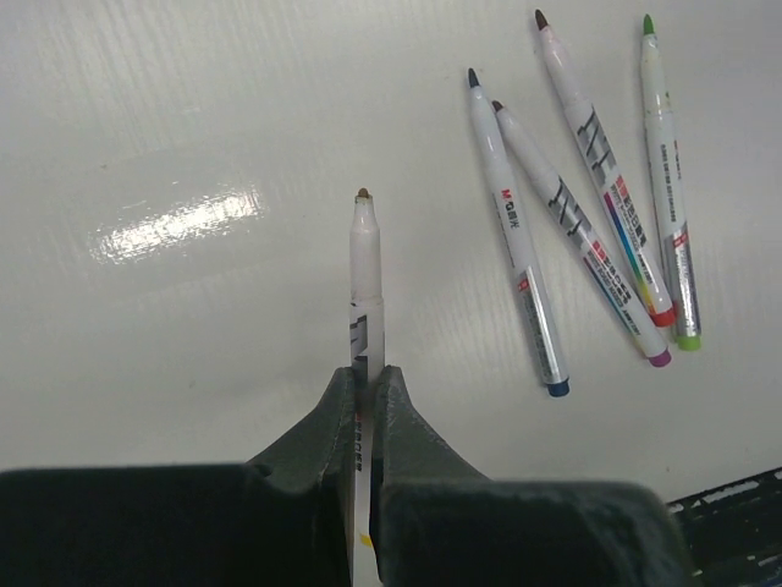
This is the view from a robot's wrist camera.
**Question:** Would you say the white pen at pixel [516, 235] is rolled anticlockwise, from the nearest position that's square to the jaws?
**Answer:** Yes.

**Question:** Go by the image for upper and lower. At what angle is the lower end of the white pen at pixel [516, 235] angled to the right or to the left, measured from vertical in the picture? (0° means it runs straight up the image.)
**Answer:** 15° right.

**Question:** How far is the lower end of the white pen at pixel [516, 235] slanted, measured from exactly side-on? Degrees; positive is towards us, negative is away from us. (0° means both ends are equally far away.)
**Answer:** -10

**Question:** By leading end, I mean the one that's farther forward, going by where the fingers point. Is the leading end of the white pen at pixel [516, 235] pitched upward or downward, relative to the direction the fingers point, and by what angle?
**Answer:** 54° up.

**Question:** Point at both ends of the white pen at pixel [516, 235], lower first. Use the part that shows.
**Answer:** [560, 396] and [470, 69]

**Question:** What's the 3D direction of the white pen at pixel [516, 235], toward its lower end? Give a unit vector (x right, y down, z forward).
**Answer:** (0.31, 0.93, 0.19)

